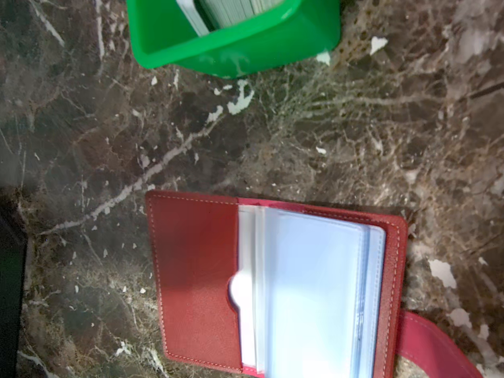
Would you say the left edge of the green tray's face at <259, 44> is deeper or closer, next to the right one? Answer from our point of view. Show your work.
Normal (right, down, forward): x=0.21, y=0.98, z=0.06
Result: closer

